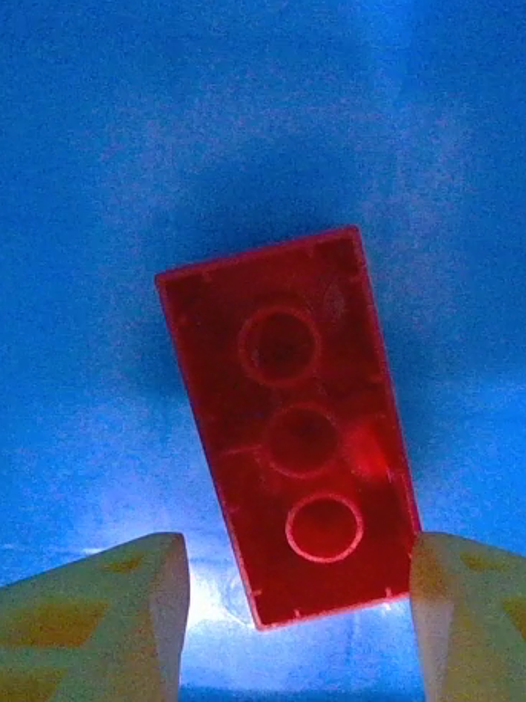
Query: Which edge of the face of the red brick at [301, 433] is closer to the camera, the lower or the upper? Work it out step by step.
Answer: Normal (right, down, forward): x=-0.02, y=0.21, z=-0.98
Result: The upper edge.
